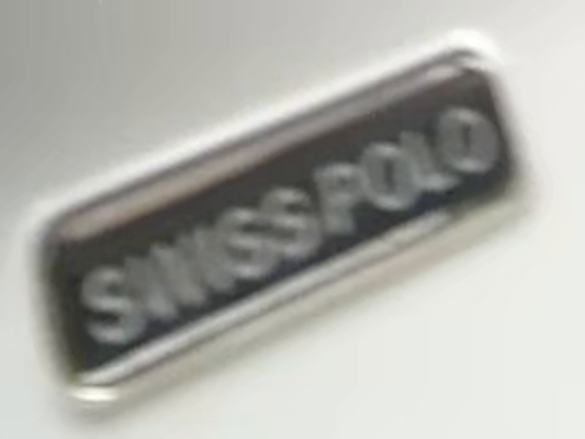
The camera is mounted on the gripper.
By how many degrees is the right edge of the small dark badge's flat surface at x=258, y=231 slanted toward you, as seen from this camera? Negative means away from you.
-23

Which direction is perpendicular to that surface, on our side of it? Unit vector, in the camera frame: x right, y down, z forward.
(0.40, 0.04, -0.91)

